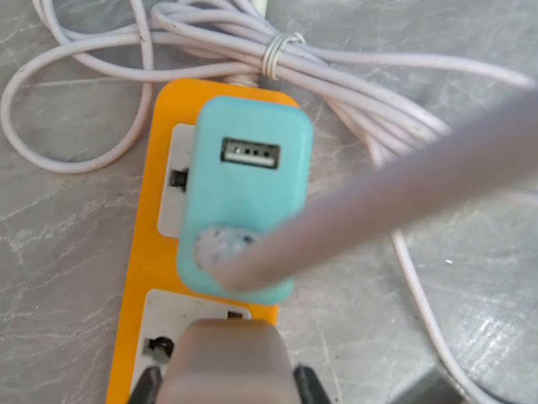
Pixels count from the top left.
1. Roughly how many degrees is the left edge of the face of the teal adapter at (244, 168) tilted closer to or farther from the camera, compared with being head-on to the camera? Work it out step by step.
Normal (right, down, forward): [-0.04, 0.12, -0.99]
Result: farther from the camera by 6 degrees
